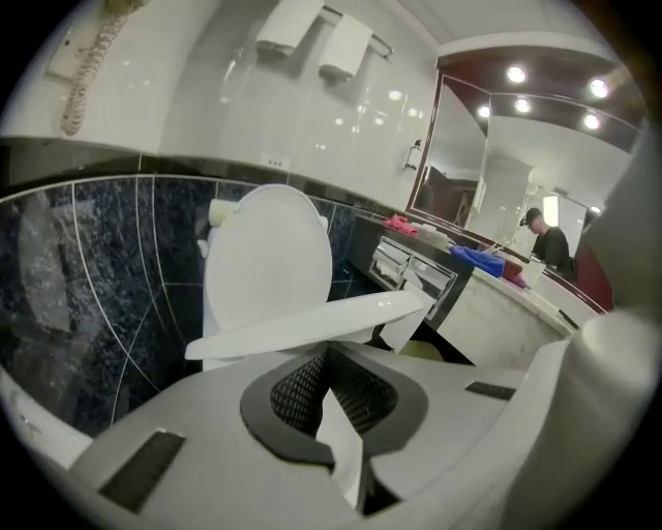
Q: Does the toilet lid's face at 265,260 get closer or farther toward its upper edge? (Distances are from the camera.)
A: Closer.
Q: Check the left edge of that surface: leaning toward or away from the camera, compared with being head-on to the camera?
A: Toward.
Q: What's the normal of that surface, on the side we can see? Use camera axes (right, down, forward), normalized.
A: (0.52, 0.22, -0.83)
